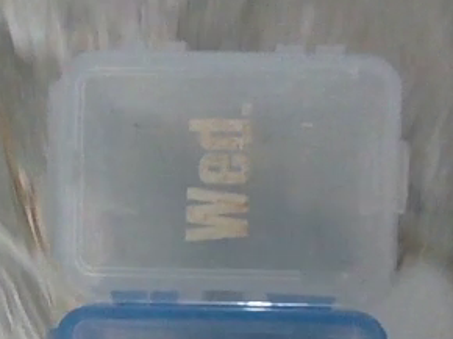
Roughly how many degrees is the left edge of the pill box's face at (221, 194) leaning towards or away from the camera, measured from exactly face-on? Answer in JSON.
{"direction": "away", "degrees": 5}

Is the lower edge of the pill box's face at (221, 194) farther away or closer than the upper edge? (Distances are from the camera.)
closer

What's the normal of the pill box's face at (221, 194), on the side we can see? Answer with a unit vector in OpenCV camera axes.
(-0.08, -0.20, -0.98)

